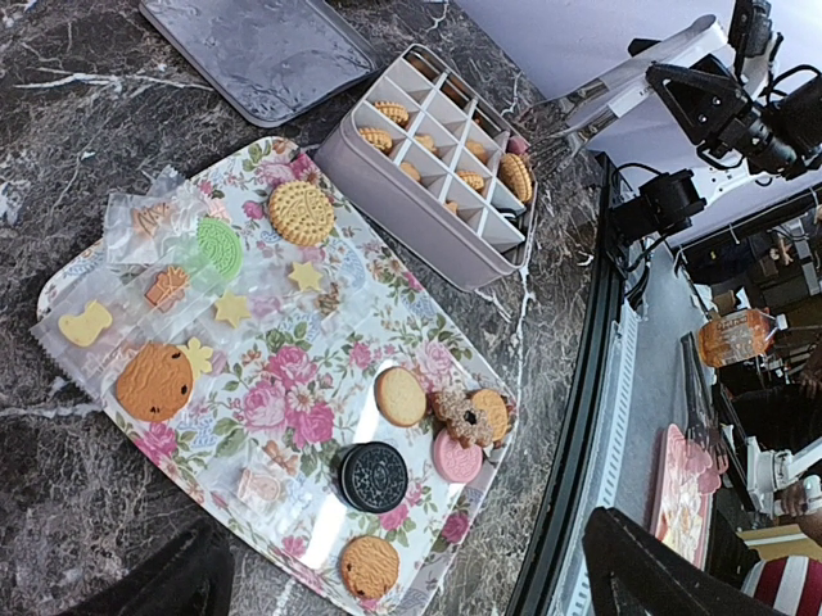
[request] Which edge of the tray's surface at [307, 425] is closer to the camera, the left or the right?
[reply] Left.
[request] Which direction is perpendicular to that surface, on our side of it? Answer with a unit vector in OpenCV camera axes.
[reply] x=0.61, y=-0.31, z=-0.73
